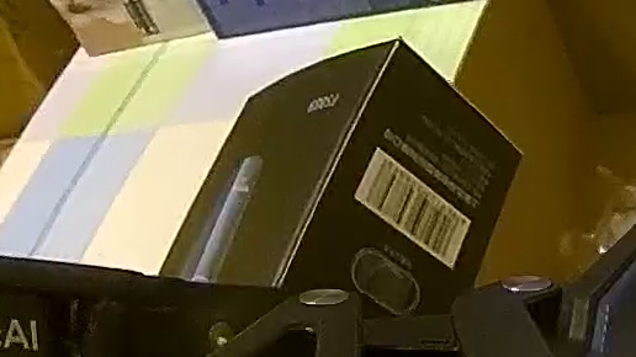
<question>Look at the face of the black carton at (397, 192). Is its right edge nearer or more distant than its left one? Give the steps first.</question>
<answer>Normal (right, down, forward): [0.44, -0.17, -0.88]
Result: more distant</answer>
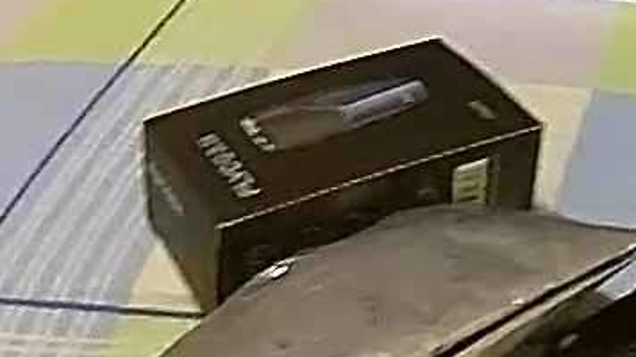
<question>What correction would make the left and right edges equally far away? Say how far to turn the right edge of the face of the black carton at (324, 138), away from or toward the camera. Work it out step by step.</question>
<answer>Normal (right, down, forward): [-0.03, -0.83, -0.55]
Result: turn it 3 degrees away from the camera</answer>
